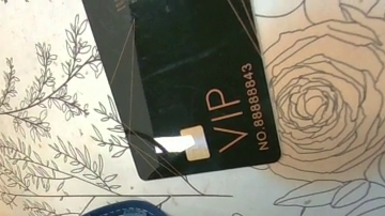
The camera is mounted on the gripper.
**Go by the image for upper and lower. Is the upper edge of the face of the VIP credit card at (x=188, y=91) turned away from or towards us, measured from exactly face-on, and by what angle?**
15 degrees towards

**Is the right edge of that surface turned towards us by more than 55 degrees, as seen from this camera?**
no

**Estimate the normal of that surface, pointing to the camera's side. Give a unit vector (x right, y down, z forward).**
x=-0.50, y=0.25, z=-0.83

